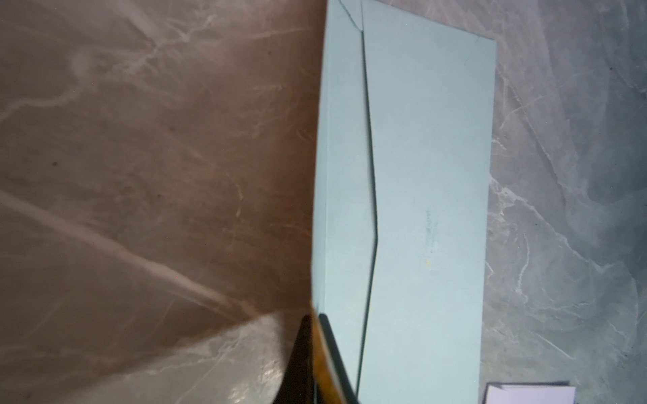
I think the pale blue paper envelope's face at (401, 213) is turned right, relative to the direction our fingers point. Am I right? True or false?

true

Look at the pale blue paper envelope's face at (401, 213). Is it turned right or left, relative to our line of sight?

right

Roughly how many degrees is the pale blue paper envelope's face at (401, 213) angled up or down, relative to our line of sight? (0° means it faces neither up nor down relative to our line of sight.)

down by 8 degrees

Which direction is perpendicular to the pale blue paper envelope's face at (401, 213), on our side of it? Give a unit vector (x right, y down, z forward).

[0.36, 0.07, -0.93]

